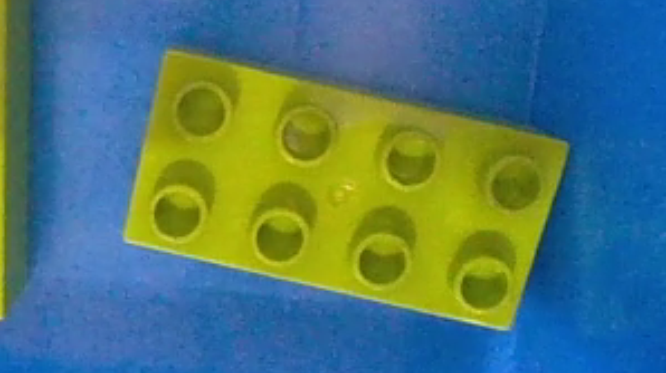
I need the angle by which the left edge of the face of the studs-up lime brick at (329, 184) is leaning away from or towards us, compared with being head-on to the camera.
Towards by 6°.
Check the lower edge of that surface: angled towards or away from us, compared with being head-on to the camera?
Away.
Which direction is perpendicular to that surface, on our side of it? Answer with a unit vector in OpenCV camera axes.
(0.11, 0.19, -0.98)
